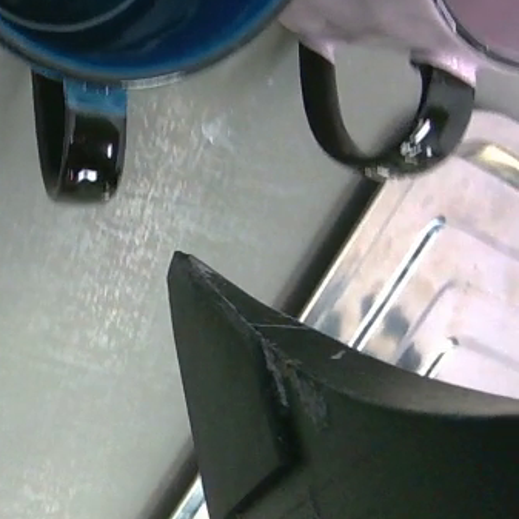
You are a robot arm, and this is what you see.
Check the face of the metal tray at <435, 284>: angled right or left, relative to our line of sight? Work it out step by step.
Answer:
Normal (right, down, forward): x=0.48, y=0.38, z=-0.79
Result: Right.
